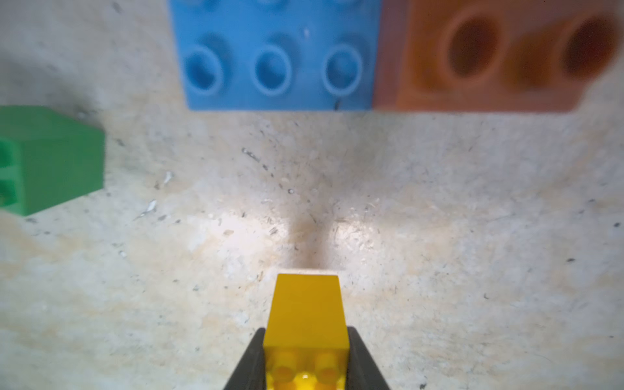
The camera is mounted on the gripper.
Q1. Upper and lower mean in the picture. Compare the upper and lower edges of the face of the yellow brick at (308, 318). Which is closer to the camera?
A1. The lower edge

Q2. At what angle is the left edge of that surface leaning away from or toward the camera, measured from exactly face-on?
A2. 2° toward the camera

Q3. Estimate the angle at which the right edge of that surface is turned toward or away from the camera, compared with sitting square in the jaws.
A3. 1° away from the camera

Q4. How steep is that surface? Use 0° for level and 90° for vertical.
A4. 89°

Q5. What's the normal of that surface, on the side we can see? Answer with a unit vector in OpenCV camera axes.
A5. x=0.03, y=-0.93, z=-0.37

